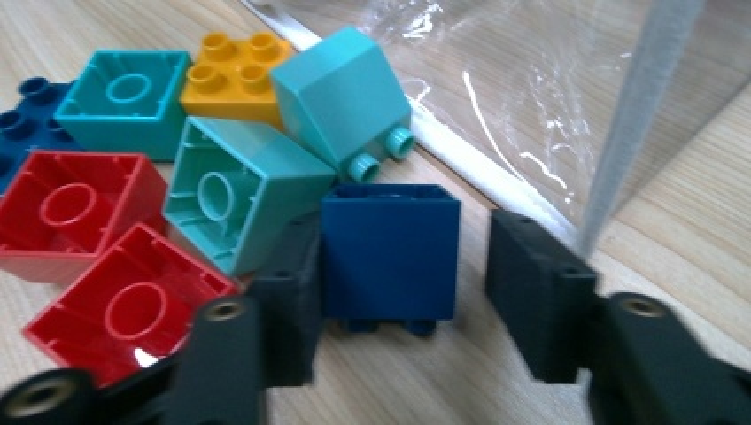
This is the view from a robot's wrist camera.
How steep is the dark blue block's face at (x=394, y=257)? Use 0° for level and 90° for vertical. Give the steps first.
Normal (right, down, forward): [-0.07, 0.18, -0.98]
Up: [-0.01, -0.51, -0.86]
Result: 41°.
